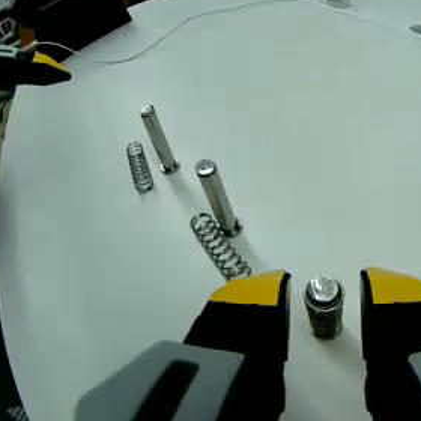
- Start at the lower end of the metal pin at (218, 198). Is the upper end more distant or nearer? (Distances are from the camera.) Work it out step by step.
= Ends: upper (202, 160); lower (235, 236)
Axis, lower to upper (right, down, forward): [-0.28, -0.59, -0.76]
Result: Nearer.
